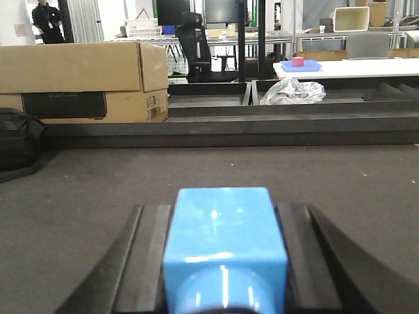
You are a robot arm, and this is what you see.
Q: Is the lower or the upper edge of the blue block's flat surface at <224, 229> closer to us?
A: lower
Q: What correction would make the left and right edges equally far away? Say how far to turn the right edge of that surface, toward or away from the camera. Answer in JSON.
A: {"turn": "toward", "degrees": 2}
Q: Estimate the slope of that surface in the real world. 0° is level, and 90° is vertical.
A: 4 degrees
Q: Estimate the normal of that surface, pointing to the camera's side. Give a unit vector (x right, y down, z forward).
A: (0.00, -0.91, -0.42)
